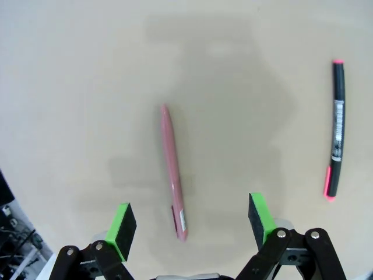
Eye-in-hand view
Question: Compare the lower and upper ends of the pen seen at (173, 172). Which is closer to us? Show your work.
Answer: Ends: upper (164, 104); lower (183, 241)
Axis, lower to upper (right, down, forward): [-0.10, -0.94, -0.32]
Result: Upper

